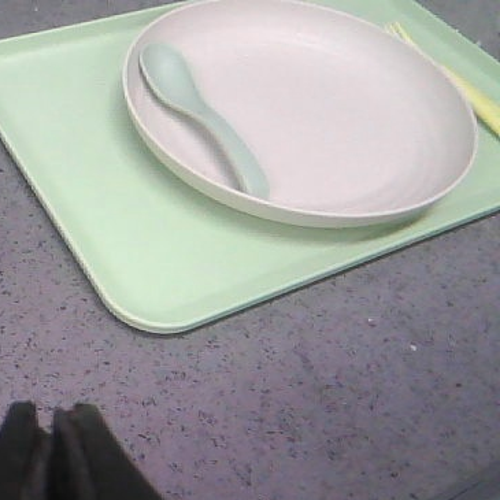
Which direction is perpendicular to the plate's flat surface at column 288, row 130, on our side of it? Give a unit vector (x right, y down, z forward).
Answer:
(0.25, -0.66, -0.71)
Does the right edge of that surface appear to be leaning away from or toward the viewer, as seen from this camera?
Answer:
away
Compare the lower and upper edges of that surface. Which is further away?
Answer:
upper
